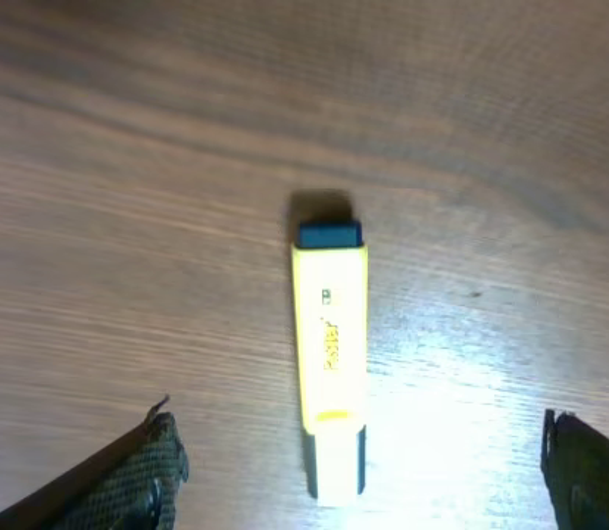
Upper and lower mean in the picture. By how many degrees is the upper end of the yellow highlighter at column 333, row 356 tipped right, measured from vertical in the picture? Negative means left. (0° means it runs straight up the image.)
-1

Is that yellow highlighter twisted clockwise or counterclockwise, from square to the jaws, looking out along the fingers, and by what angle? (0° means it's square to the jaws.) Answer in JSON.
{"direction": "none", "degrees": 0}

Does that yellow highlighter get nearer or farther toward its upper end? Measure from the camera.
Nearer

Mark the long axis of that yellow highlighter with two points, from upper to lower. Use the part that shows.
column 331, row 221 and column 336, row 505

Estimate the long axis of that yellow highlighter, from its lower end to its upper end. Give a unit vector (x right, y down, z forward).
x=-0.03, y=-0.94, z=-0.33

